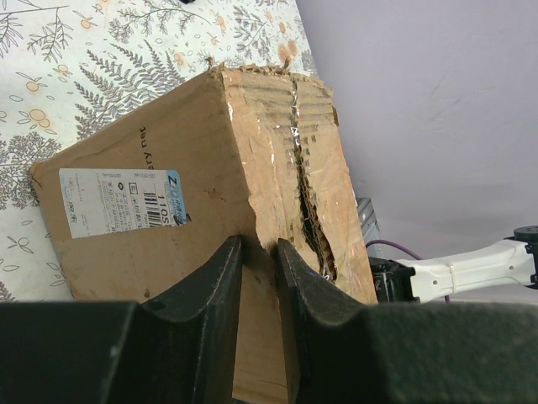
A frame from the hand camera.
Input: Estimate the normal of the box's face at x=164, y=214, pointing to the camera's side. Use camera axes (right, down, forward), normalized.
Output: [-0.55, 0.24, -0.80]
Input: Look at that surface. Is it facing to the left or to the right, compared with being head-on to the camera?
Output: left
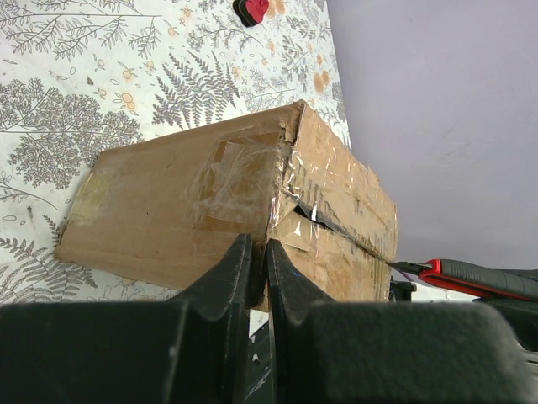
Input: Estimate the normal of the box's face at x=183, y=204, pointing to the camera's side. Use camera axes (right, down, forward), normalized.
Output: [-0.58, -0.39, -0.72]
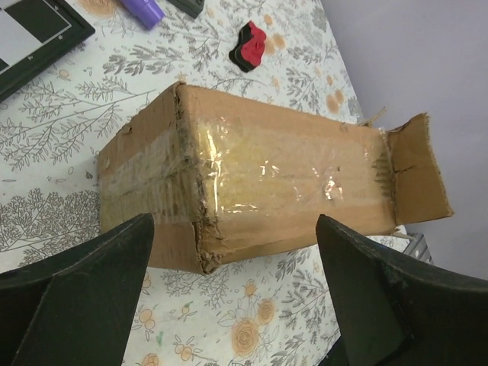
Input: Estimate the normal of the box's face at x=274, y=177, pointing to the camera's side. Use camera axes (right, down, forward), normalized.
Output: [0.64, -0.20, -0.75]
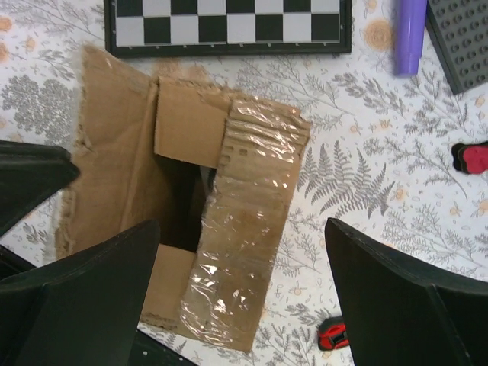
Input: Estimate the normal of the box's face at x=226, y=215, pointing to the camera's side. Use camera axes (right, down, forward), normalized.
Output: [-0.01, 0.07, -1.00]
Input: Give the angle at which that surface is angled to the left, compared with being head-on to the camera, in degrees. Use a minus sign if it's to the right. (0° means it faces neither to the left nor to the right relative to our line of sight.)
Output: 4
